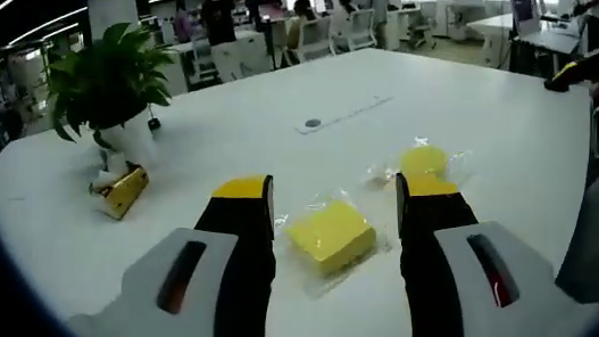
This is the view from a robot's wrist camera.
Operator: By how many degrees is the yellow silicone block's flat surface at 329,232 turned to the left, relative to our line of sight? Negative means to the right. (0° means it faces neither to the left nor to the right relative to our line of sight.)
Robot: 8
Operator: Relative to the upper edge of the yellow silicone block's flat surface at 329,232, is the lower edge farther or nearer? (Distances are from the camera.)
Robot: nearer
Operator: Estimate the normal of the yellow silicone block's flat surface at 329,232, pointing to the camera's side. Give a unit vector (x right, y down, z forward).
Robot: [-0.17, -0.76, -0.63]
